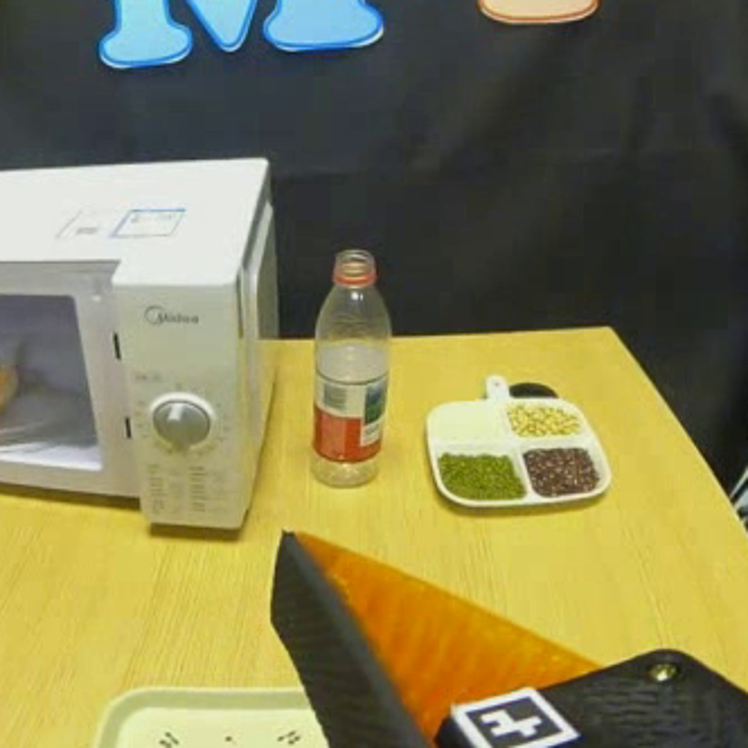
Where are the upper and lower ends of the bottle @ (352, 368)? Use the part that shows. (356, 248) and (342, 487)
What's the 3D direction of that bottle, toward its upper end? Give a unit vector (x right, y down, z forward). x=0.05, y=-0.90, z=-0.42
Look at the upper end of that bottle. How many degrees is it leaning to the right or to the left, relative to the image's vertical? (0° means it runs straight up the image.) 3° right
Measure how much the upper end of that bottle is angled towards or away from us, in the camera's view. 26° towards
